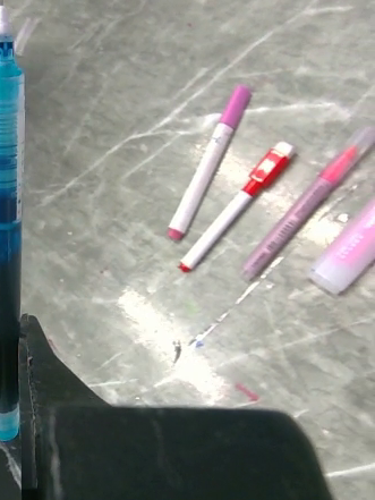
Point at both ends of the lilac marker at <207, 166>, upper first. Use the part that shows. <246, 86> and <172, 238>
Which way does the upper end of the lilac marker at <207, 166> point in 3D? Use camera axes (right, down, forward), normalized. x=0.42, y=-0.91, z=0.06
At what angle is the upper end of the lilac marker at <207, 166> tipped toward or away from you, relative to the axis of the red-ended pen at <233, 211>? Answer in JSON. {"direction": "away", "degrees": 9}
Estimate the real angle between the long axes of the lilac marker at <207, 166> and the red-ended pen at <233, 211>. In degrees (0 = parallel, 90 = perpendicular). 16°
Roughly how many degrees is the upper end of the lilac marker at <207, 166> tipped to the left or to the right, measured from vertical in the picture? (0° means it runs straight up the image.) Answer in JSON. {"direction": "right", "degrees": 26}
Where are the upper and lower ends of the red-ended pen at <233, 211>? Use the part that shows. <289, 144> and <182, 270>
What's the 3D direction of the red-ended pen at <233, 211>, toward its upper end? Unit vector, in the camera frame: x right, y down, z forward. x=0.62, y=-0.78, z=-0.08
